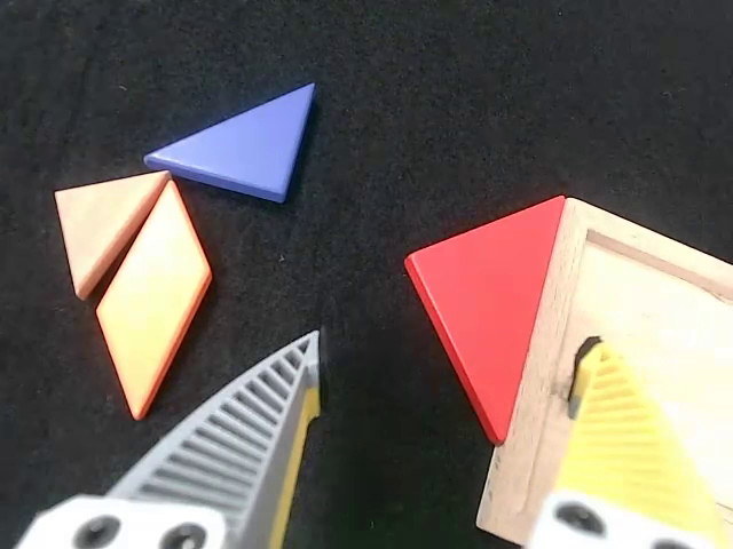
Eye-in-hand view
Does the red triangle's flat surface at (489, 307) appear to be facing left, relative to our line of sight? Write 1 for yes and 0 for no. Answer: 0
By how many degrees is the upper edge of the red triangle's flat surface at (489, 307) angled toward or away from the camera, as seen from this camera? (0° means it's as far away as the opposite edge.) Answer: 15 deg away from the camera
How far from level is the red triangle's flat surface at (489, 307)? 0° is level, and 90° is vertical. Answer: 2 deg
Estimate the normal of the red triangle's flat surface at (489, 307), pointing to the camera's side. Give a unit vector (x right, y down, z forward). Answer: x=0.17, y=-0.30, z=-0.94
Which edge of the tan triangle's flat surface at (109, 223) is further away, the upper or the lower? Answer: the upper edge
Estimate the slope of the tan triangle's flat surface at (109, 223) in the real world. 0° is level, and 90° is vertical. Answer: 0 deg
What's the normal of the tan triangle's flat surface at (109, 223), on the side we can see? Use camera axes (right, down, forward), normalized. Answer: x=0.20, y=-0.31, z=-0.93
